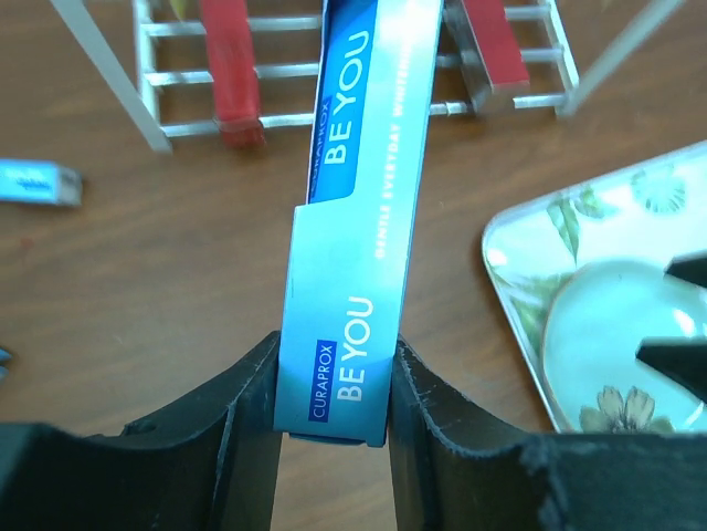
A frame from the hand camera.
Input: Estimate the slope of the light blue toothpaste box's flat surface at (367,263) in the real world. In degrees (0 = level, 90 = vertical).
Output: 14°
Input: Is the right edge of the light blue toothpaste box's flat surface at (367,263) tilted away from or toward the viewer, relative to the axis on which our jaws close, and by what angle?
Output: 1° toward
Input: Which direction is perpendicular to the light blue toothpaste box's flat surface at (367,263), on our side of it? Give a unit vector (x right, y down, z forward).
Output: [-0.01, -0.02, -1.00]
